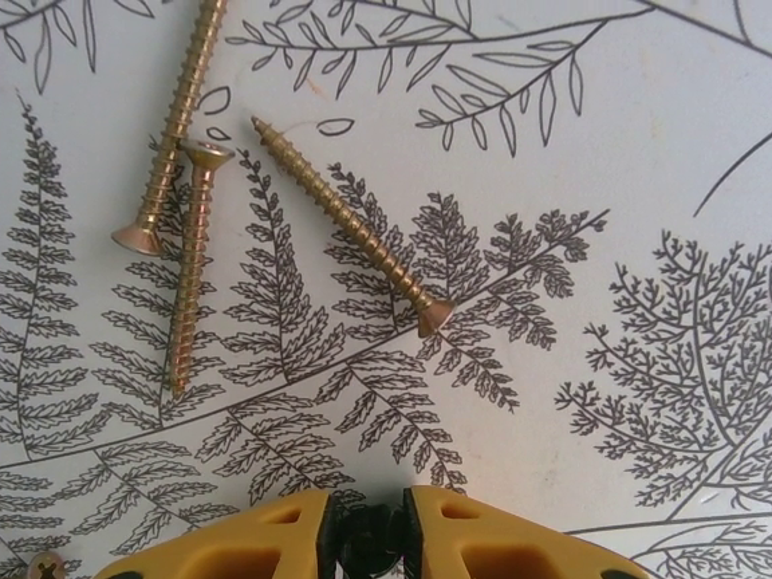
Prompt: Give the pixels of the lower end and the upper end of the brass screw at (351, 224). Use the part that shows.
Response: (445, 323) and (251, 118)

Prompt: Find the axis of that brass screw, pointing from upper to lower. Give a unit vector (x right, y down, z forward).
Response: (0.68, 0.72, 0.15)

